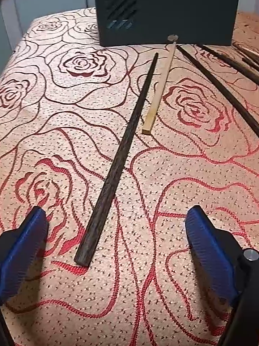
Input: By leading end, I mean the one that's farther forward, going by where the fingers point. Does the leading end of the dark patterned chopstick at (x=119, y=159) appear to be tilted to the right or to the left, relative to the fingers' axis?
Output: Right.
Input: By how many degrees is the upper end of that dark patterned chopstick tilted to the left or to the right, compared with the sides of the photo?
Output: Right by 20 degrees.
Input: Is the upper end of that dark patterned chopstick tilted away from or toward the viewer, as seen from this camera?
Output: Away.
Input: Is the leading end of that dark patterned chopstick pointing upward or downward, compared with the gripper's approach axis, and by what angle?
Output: Up by 35 degrees.
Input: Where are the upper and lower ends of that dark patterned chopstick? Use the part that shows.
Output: (x=158, y=53) and (x=80, y=265)
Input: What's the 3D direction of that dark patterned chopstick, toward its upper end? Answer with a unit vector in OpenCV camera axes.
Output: (0.25, -0.79, 0.56)
